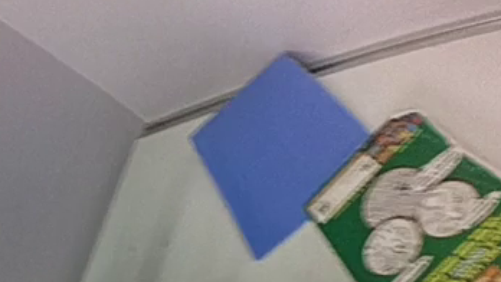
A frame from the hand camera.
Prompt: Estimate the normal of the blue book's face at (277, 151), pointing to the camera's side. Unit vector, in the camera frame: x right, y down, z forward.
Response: [-0.59, -0.52, -0.61]

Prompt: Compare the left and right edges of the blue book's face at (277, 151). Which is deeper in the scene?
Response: Left

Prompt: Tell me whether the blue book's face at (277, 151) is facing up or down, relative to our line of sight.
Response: Up

